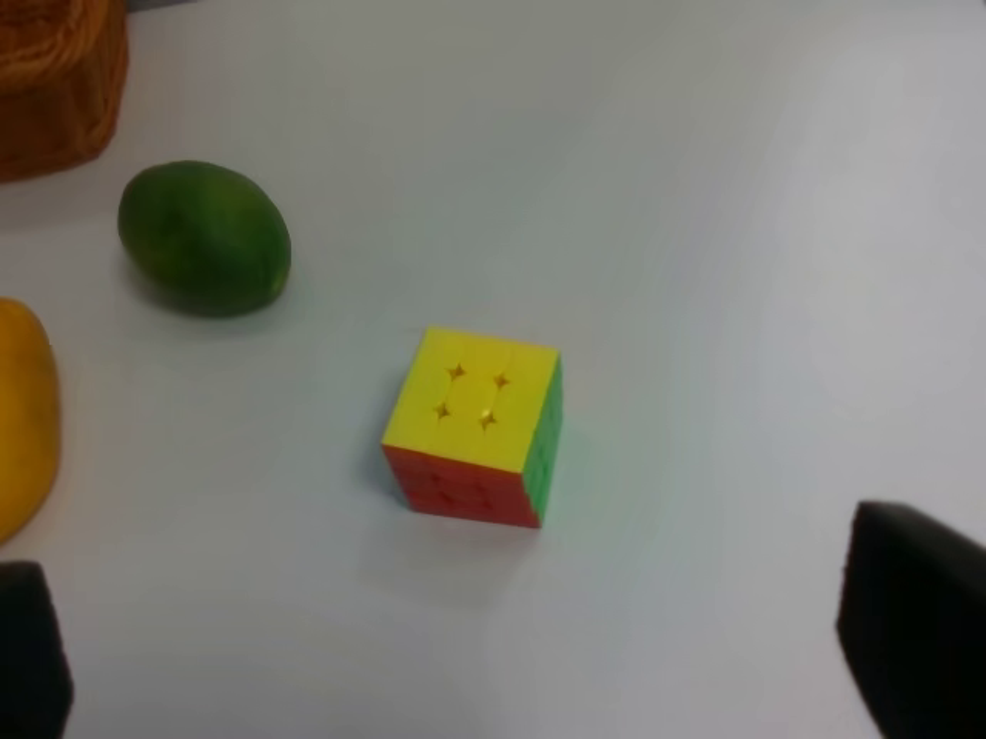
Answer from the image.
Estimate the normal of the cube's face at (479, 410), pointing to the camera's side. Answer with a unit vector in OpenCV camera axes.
x=-0.09, y=-0.54, z=-0.84

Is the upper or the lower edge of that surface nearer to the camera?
lower

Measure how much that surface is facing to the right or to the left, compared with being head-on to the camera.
left by 7 deg

